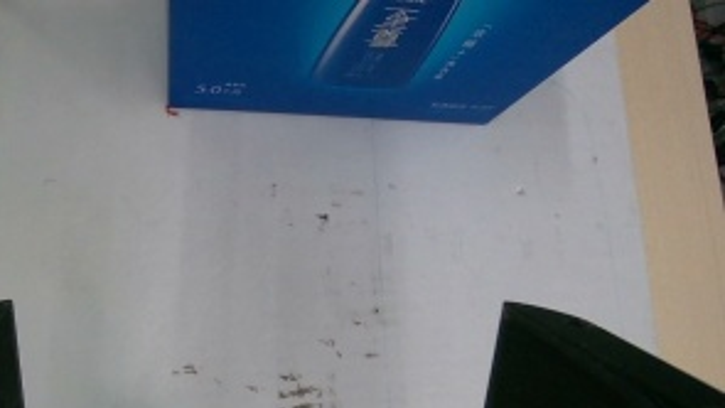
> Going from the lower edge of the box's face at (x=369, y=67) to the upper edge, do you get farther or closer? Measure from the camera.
Closer.
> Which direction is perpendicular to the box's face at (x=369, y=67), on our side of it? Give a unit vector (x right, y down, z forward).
x=0.04, y=0.95, z=-0.31
